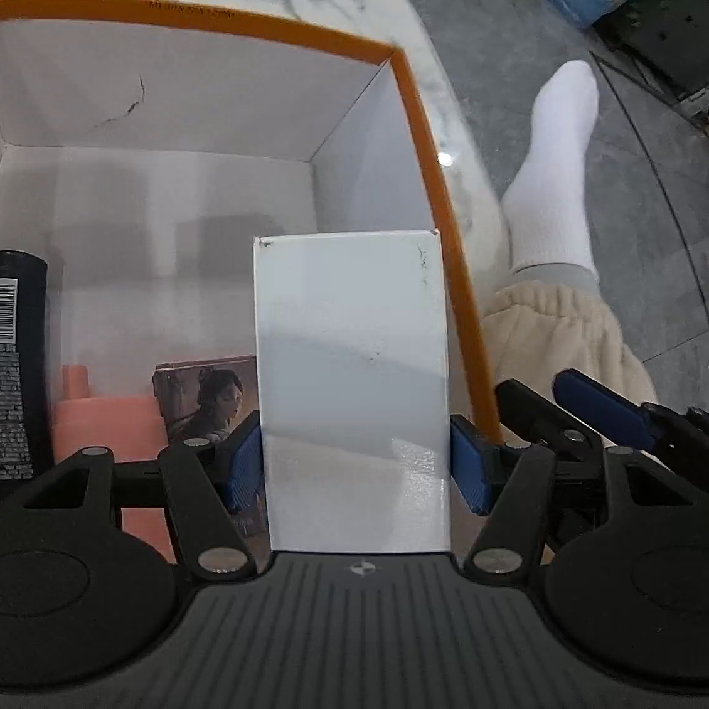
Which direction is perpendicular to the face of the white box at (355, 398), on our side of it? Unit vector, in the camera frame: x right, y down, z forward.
[-0.02, 0.04, -1.00]
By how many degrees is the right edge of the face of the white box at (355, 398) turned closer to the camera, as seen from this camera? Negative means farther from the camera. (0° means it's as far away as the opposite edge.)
1
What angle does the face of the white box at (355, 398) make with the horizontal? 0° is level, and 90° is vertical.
31 degrees
